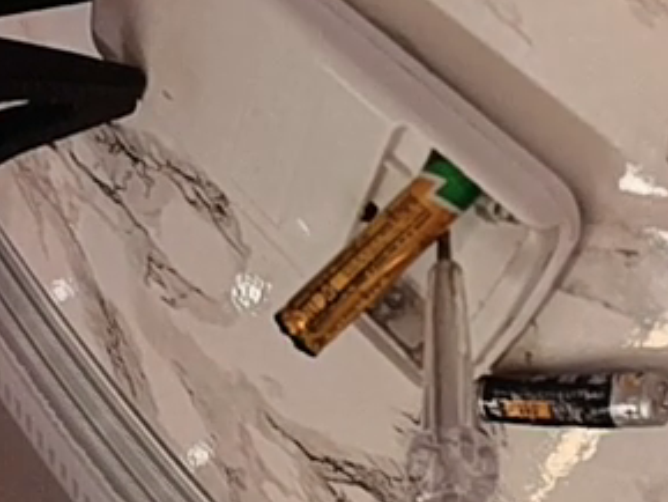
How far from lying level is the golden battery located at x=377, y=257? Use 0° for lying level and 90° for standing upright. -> 45°
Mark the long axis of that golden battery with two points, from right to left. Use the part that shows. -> x=463, y=173 and x=291, y=340
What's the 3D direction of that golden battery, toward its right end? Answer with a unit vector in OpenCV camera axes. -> x=0.72, y=-0.69, z=-0.02
